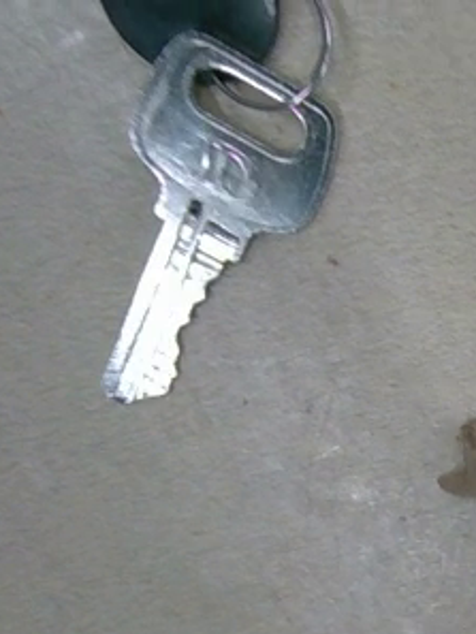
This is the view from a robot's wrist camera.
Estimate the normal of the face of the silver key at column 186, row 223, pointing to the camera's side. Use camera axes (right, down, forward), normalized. (-0.28, 0.26, -0.92)
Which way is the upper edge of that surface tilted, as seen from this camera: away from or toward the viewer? toward the viewer
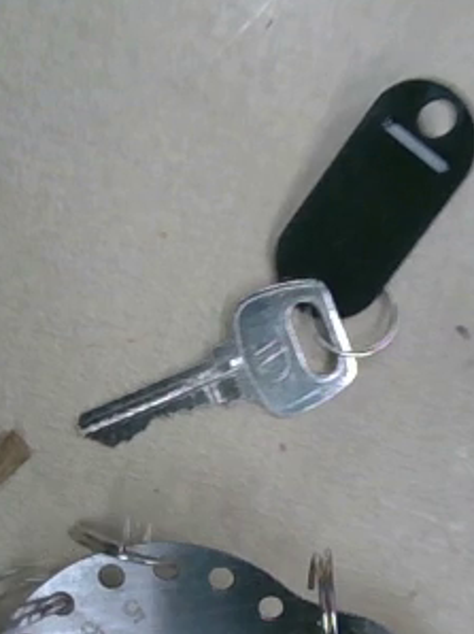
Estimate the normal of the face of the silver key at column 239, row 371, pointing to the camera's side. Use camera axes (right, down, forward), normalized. (0.16, 0.08, -0.98)
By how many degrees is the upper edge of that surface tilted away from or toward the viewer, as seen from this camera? toward the viewer by 8°
